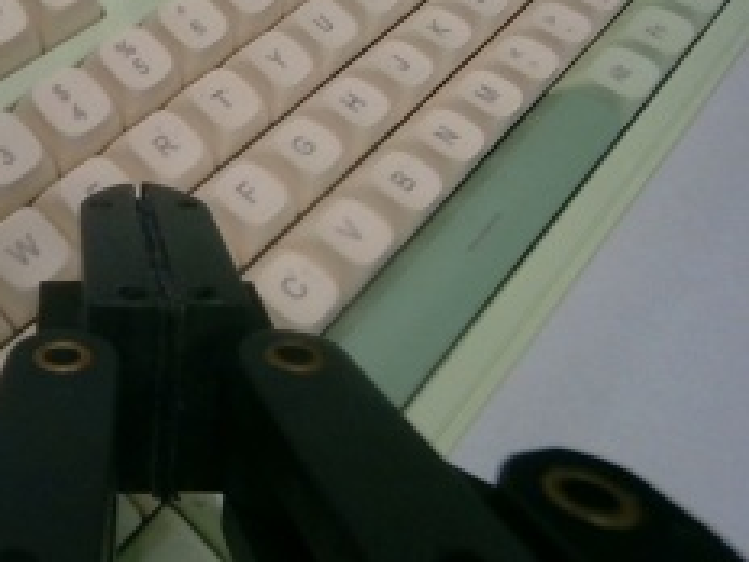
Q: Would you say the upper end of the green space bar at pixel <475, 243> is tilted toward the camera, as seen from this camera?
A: No
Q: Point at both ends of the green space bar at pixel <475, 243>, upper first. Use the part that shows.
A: <607, 94> and <359, 373>
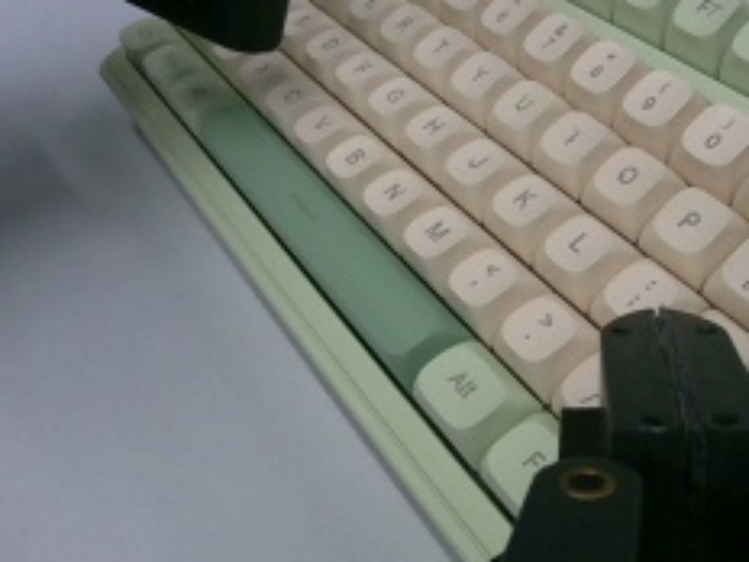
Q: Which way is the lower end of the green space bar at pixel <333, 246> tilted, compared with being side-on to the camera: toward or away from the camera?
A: Toward
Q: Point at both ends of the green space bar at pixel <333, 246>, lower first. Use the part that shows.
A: <440, 363> and <211, 112>
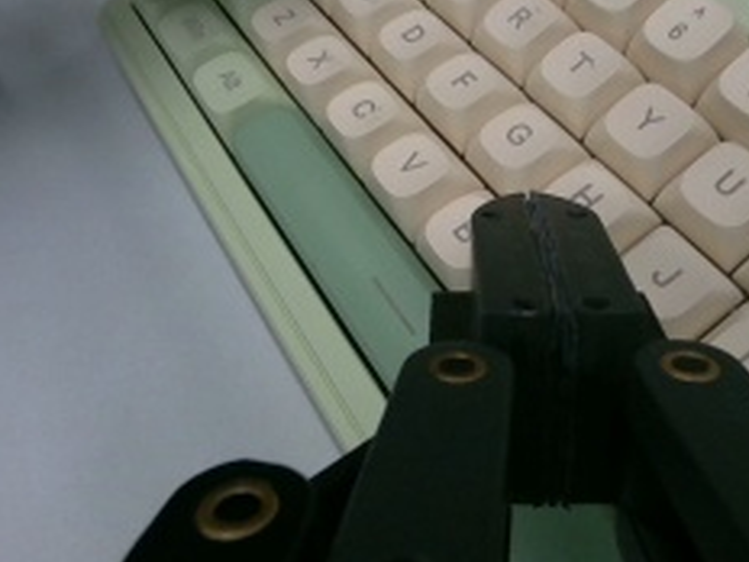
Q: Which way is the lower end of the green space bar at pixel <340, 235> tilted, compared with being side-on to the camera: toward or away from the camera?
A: Toward
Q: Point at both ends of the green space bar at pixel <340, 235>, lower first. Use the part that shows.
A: <425, 360> and <254, 106>
